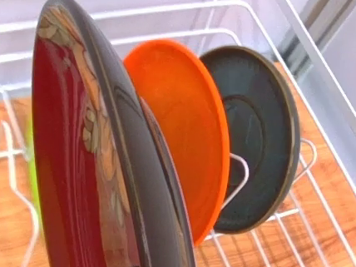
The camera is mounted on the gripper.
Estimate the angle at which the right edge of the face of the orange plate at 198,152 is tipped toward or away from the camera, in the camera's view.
56° toward
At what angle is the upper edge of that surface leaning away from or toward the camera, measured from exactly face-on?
2° away
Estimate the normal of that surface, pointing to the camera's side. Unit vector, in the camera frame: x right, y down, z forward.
x=-0.84, y=-0.04, z=-0.53
